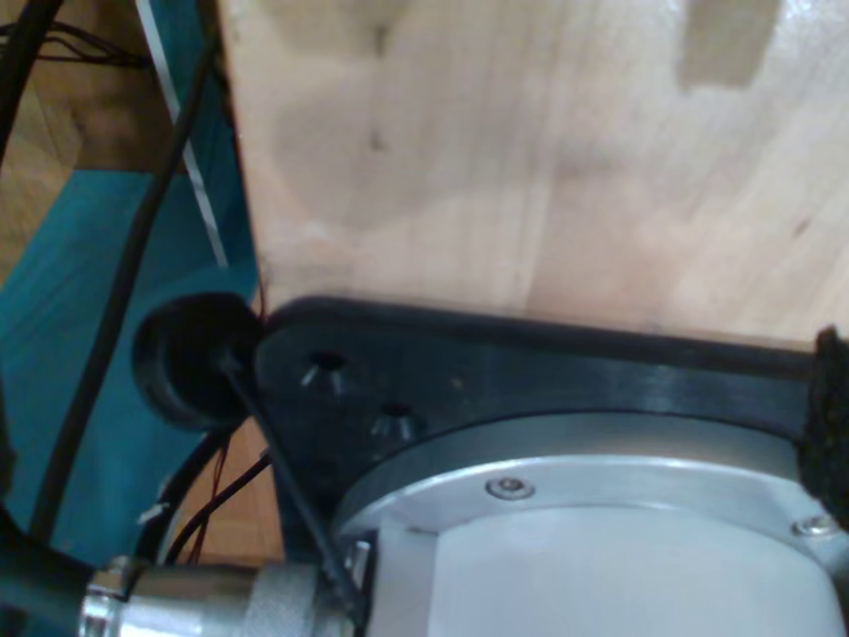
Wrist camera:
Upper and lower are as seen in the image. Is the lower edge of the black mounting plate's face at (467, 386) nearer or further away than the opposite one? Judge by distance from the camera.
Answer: Further away.
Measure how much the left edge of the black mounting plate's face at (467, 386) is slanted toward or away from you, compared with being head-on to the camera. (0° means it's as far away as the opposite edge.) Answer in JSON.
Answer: {"direction": "away", "degrees": 7}
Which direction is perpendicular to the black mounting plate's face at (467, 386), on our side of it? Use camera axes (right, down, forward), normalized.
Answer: (-0.11, 0.73, -0.68)
